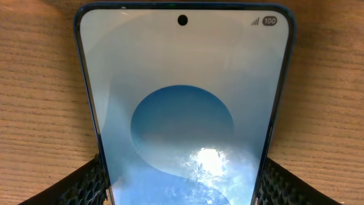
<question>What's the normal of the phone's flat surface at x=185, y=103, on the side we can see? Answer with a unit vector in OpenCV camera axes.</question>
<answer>[-0.02, 0.39, -0.92]</answer>
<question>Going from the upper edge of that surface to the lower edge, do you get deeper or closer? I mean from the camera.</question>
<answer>Deeper.</answer>
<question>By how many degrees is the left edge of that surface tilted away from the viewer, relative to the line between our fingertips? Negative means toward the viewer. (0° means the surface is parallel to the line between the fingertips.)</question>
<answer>0</answer>
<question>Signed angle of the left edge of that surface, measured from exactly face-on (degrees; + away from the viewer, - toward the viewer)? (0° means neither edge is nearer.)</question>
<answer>0</answer>
